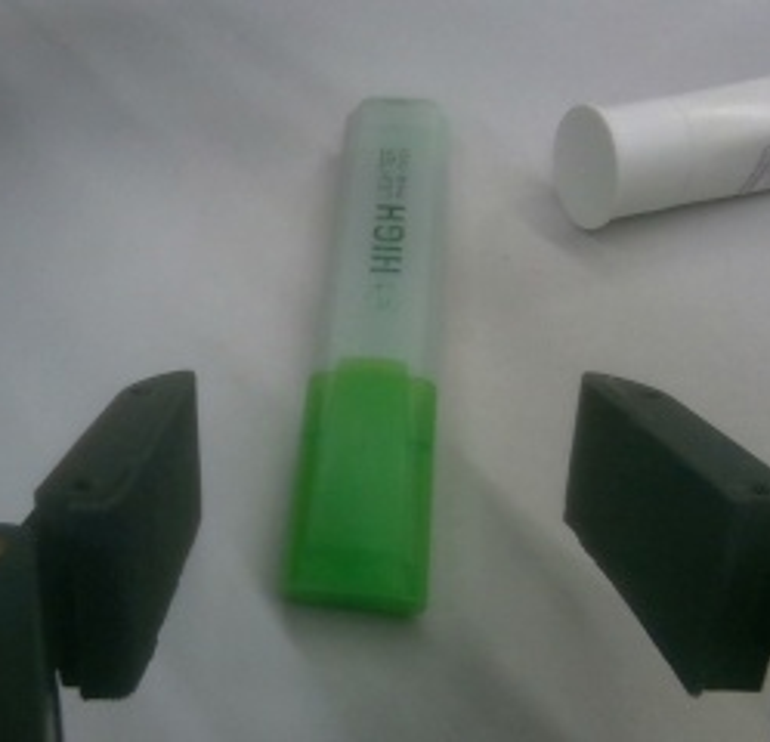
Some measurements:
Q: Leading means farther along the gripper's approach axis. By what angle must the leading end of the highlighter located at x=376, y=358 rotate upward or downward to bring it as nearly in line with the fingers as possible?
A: Turn it down by 42°.
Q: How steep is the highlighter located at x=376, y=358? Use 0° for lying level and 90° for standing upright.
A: 1°.
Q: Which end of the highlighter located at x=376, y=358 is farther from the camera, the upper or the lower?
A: Upper.
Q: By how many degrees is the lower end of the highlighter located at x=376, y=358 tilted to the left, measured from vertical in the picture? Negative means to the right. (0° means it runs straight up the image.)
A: 6
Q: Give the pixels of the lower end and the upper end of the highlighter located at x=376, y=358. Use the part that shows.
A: x=350, y=612 and x=403, y=99
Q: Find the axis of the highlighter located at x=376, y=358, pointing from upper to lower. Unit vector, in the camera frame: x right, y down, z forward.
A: (-0.08, 0.85, -0.51)
